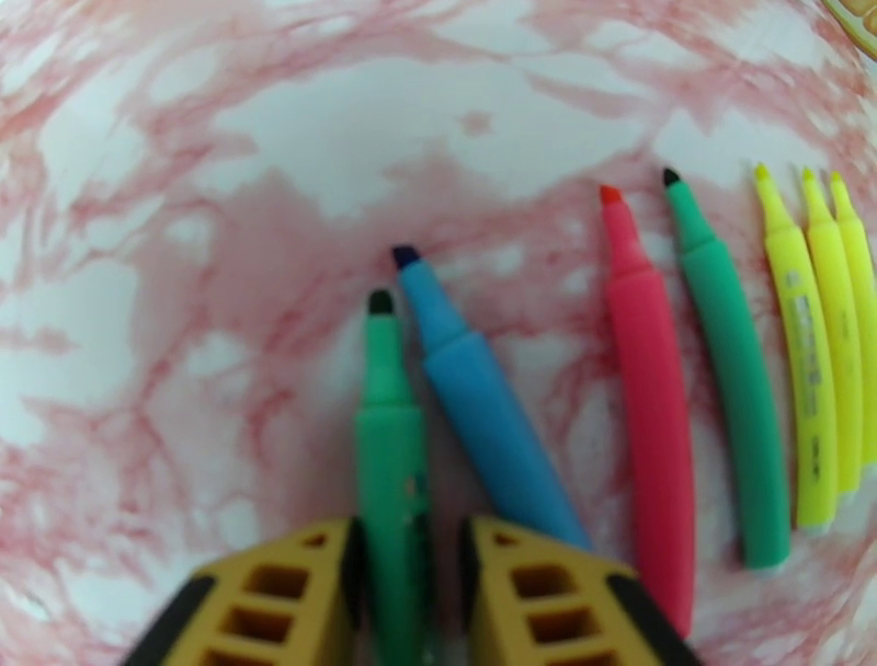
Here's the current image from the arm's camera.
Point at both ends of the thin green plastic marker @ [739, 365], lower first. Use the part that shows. [766, 569] and [667, 168]
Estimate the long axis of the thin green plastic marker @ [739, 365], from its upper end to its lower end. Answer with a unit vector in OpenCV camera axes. (0.23, 0.95, -0.21)
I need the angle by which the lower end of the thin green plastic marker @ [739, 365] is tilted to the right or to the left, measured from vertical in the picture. 14° right
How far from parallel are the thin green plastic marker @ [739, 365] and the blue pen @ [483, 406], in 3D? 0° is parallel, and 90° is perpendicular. 14°
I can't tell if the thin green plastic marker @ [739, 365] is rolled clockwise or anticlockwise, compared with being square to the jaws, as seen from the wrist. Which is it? Anticlockwise
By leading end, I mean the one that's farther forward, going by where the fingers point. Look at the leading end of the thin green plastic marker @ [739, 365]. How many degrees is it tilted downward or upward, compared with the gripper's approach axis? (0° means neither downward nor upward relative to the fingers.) 47° up
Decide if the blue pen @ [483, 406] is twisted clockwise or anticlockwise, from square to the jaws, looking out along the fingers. Anticlockwise
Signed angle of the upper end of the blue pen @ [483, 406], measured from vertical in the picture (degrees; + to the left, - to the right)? 28
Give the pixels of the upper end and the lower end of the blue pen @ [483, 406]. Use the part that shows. [396, 246] and [564, 563]
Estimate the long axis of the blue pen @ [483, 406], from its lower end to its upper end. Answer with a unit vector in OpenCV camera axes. (-0.46, -0.86, 0.21)
